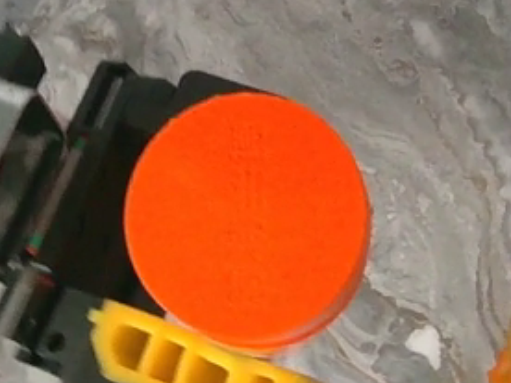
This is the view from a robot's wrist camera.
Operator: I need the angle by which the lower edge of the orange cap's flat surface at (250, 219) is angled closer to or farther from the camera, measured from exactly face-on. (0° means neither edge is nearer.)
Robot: Closer by 8 deg.
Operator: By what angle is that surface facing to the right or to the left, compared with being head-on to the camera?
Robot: Left by 3 deg.
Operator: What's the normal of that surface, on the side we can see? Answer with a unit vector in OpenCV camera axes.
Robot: [-0.05, -0.17, -0.98]
